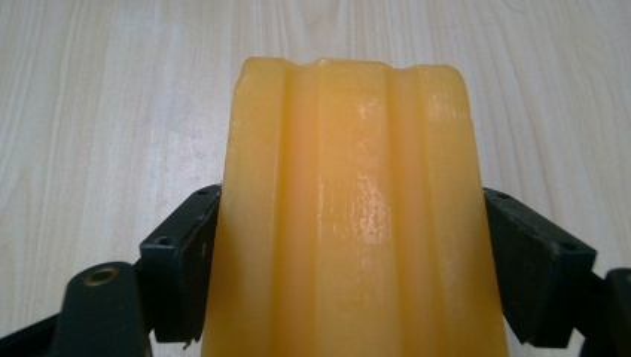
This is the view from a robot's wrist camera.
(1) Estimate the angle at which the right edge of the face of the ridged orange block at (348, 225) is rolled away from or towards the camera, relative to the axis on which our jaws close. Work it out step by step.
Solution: Normal (right, down, forward): (-0.01, -0.29, -0.96)
Line between the fingertips: (1.00, 0.01, 0.01)
Result: 1 deg towards the camera
